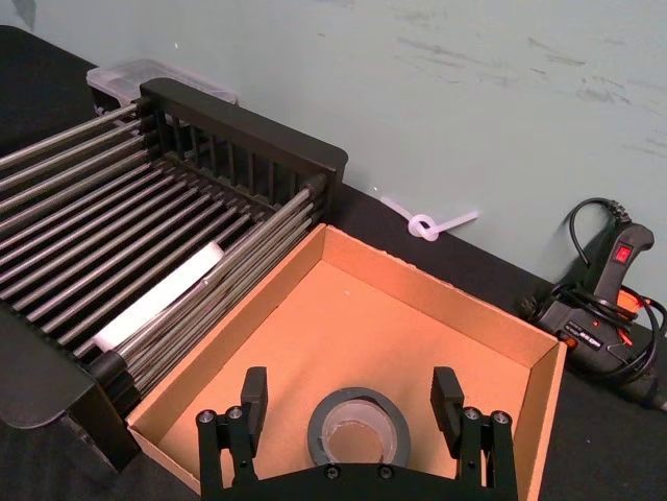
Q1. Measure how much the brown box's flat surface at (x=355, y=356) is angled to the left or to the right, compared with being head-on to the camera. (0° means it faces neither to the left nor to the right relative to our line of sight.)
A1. To the right by 10 degrees

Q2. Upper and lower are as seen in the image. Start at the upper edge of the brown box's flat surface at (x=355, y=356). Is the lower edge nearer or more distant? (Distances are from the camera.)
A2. Nearer

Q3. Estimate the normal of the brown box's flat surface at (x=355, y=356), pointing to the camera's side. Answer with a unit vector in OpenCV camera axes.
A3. [0.11, -0.71, -0.70]

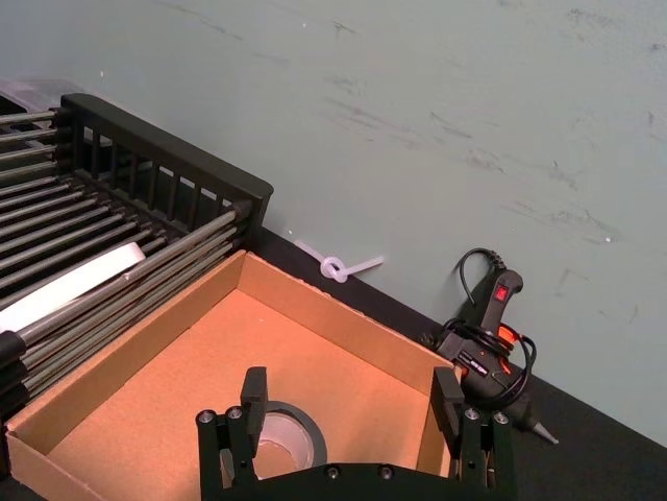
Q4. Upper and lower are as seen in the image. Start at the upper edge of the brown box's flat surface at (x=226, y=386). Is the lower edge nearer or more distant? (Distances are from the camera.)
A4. Nearer

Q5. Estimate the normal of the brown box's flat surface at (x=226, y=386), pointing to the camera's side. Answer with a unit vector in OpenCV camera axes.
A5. [0.32, -0.80, -0.51]

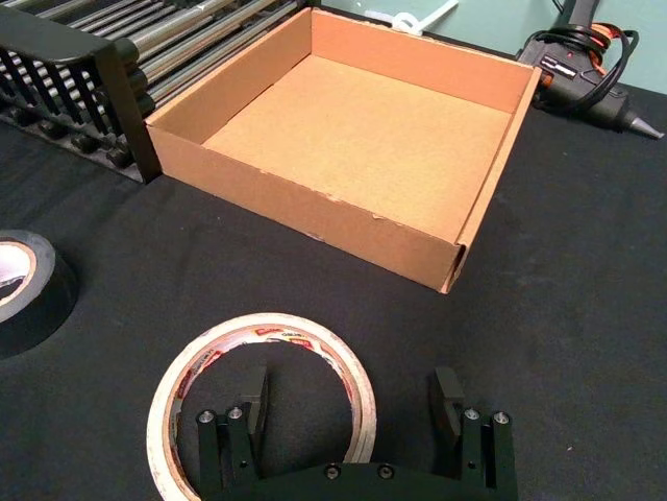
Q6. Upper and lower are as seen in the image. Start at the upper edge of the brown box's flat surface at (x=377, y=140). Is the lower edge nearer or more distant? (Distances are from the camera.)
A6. Nearer

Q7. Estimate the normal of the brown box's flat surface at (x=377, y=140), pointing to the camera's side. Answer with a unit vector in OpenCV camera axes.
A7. [0.03, -0.63, -0.78]

